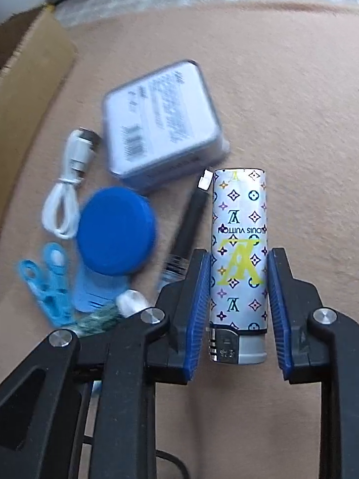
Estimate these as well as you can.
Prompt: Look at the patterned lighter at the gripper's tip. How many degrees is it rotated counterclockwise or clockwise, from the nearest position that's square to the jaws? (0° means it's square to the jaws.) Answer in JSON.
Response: {"direction": "counterclockwise", "degrees": 1}

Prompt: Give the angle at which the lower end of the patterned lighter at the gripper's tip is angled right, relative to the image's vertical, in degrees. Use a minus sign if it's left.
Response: 0

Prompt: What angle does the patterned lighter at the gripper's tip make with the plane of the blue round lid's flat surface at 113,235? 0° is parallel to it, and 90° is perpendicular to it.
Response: 2 degrees.

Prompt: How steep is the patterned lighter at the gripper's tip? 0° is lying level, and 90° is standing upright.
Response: 3 degrees.

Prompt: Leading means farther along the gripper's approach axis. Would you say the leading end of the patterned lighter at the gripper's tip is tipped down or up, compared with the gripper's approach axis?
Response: Up.

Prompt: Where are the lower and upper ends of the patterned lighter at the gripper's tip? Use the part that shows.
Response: 239,364 and 237,168

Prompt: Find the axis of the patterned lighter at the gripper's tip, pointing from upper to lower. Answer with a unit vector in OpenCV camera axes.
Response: (-0.04, 0.99, -0.15)

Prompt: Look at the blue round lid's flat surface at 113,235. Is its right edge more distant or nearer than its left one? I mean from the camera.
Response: Nearer.

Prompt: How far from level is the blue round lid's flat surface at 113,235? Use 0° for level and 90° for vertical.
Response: 7 degrees.

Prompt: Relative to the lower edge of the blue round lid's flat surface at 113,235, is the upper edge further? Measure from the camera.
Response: Yes.

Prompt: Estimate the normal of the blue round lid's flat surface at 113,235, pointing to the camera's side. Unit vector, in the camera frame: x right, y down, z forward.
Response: (-0.28, -0.12, -0.95)

